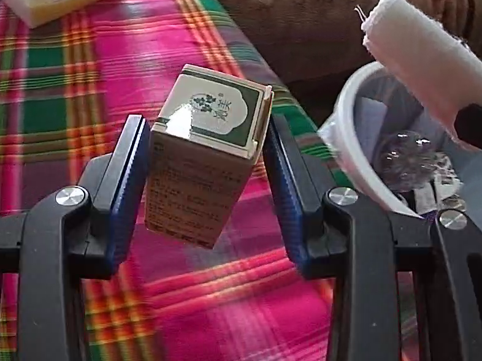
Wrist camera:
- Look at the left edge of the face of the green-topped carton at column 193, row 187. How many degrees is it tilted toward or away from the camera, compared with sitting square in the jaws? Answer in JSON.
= {"direction": "away", "degrees": 17}
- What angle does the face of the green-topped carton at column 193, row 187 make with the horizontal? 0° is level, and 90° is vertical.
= 87 degrees
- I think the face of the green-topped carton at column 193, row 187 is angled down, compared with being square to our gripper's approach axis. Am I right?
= yes
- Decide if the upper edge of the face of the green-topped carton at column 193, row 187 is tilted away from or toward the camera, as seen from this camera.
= toward
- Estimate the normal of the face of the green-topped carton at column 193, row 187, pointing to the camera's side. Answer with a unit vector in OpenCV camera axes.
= (-0.22, 0.80, -0.56)
